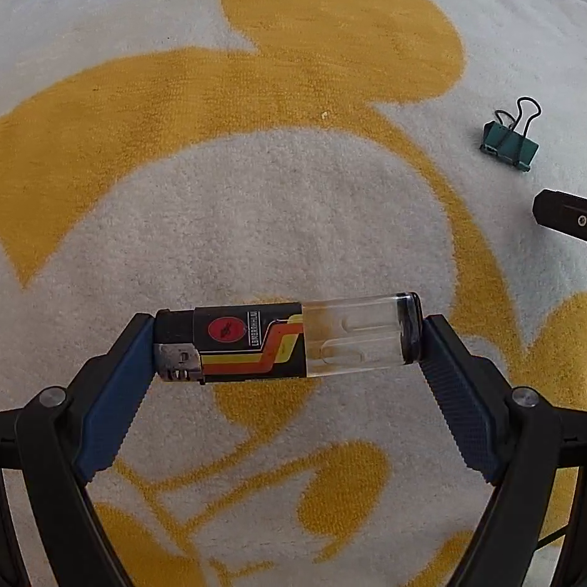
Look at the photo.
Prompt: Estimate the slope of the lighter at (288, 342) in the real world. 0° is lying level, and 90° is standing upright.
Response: 3°.

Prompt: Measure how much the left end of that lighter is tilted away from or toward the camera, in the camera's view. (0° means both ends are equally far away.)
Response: Toward the camera by 2°.

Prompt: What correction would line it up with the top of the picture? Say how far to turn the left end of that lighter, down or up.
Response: Turn it up by 5°.

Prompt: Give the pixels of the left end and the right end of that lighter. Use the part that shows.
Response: (153, 348) and (423, 325)

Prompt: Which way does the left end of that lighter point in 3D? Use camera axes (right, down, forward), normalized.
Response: (-0.99, 0.08, -0.06)

